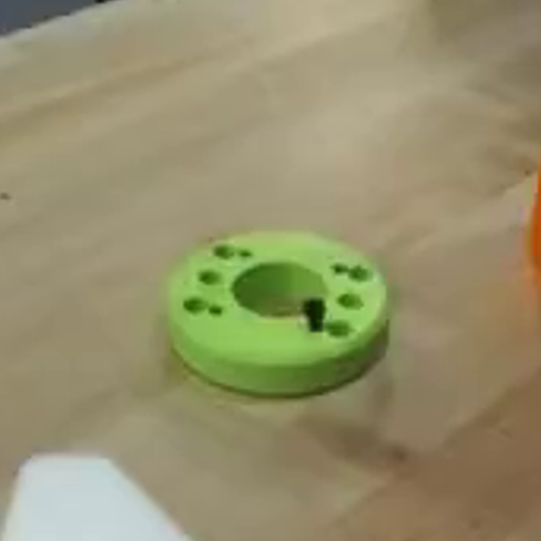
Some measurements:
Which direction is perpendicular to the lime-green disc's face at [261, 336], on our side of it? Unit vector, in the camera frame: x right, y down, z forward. x=-0.01, y=-0.81, z=-0.58
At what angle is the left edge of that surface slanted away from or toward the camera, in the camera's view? Away from the camera by 1 deg
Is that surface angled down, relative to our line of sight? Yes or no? No
